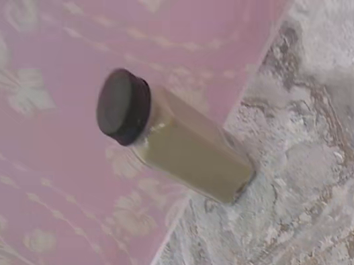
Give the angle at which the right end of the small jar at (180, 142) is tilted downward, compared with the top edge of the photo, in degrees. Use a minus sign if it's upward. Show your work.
Ends: right (247, 187); left (101, 88)
Result: 34
